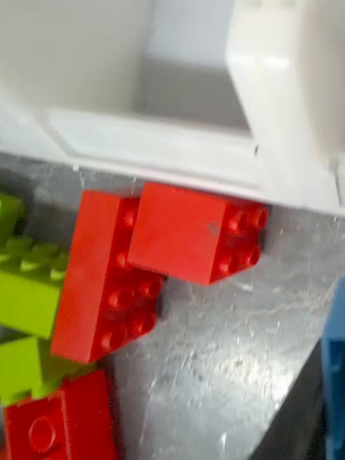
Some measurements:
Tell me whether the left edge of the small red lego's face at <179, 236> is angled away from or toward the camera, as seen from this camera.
Away
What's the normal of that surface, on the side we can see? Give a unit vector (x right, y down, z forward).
(-0.64, 0.07, -0.76)
